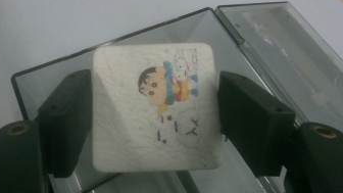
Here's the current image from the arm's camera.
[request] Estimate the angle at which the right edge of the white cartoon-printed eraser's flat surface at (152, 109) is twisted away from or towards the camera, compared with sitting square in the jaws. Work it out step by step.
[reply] Normal (right, down, forward): [0.16, -0.03, -0.99]
Line between the fingertips: [0.99, -0.01, 0.17]
Result: 1° towards
